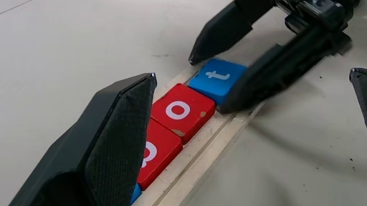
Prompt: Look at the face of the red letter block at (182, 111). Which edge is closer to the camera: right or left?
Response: right

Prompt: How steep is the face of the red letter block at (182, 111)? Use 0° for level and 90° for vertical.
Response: 1°

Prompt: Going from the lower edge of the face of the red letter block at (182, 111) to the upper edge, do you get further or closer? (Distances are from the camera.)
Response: further

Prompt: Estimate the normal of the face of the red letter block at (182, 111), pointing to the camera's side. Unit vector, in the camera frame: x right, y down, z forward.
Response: (-0.11, -0.67, -0.74)

